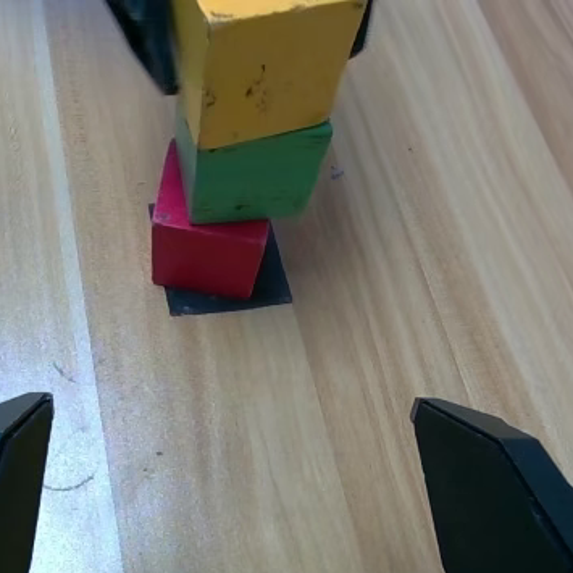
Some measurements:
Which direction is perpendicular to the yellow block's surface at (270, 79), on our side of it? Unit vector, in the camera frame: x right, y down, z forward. (0.36, 0.80, -0.49)
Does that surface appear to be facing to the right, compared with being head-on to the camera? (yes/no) Yes
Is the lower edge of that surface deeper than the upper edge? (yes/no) Yes
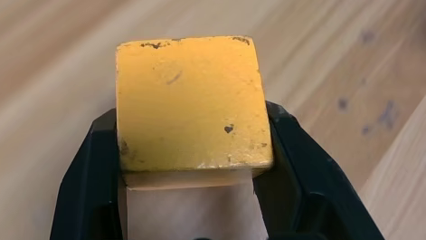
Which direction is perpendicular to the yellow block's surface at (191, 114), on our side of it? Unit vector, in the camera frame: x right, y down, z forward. (0.11, -0.34, -0.93)
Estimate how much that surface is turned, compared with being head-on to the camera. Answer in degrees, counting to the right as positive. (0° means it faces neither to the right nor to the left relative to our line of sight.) 3
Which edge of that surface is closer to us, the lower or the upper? Lower
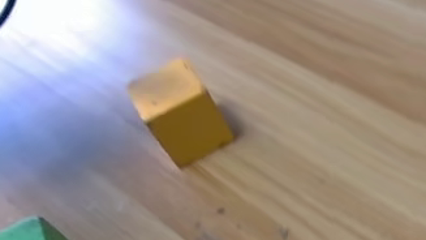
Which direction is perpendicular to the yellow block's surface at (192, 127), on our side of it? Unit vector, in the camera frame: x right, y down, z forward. (0.34, 0.46, -0.82)
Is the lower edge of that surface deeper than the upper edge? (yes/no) Yes
